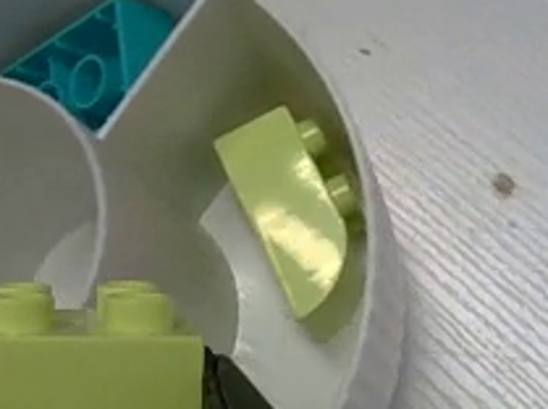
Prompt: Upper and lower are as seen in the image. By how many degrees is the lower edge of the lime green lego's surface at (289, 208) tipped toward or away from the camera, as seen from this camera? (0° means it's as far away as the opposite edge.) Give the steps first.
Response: Normal (right, down, forward): x=-0.23, y=-0.30, z=-0.93
Result: toward the camera by 17 deg

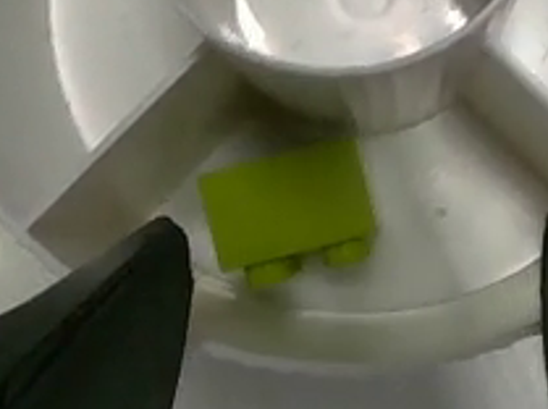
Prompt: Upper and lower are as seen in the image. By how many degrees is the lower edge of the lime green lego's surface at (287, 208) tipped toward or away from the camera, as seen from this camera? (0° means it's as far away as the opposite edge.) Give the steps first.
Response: Normal (right, down, forward): x=-0.13, y=0.00, z=-0.99
Result: 0 deg

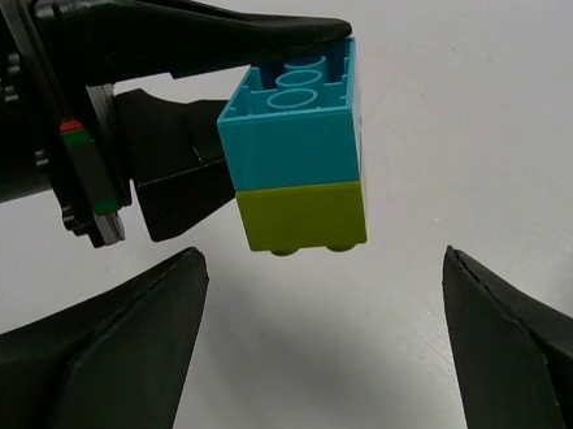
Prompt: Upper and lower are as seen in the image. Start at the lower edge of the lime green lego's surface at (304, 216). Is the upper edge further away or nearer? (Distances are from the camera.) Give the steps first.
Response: Normal (right, down, forward): x=-0.12, y=0.51, z=-0.85
Result: nearer

